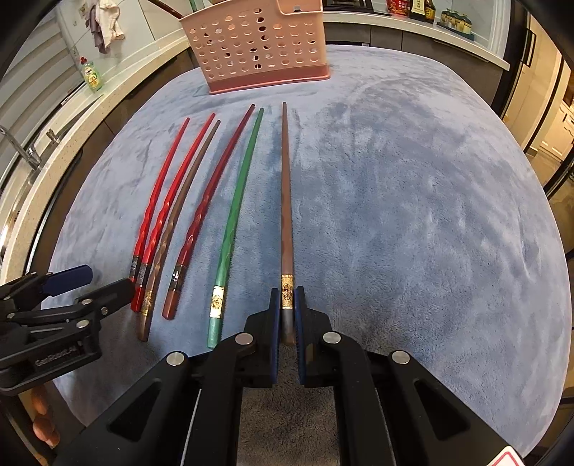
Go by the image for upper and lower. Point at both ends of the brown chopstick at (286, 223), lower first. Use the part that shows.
(288, 345) and (284, 102)
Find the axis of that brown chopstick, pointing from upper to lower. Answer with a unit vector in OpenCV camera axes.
(0.01, 0.87, -0.50)
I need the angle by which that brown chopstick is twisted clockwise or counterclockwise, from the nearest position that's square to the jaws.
Counterclockwise by 1°.
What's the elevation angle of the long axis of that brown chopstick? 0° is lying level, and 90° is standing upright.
2°.
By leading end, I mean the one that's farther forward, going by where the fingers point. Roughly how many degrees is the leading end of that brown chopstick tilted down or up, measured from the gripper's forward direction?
Up by 47°.
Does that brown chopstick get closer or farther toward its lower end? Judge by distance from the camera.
Closer.
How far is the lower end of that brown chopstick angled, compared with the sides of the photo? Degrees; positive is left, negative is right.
-1
